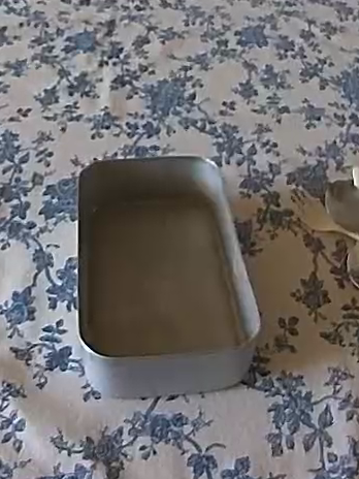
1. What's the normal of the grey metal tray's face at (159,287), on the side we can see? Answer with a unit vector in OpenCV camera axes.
[0.03, -0.68, -0.73]
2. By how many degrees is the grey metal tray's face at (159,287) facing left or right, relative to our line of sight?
right by 1 degree
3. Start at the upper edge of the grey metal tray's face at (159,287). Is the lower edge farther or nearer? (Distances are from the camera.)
nearer
